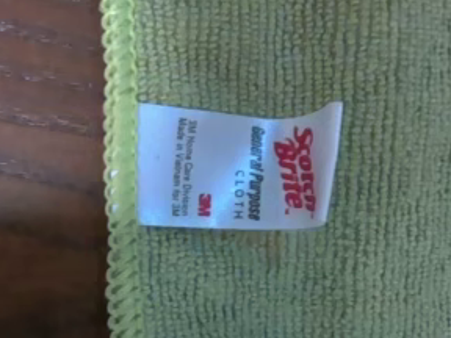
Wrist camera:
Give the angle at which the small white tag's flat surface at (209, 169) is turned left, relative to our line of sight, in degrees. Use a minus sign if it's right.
-11
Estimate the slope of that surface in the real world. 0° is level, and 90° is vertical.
6 degrees
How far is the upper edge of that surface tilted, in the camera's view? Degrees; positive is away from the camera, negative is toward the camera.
3
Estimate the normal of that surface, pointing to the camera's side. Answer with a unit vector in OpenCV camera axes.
(0.22, -0.06, -0.97)
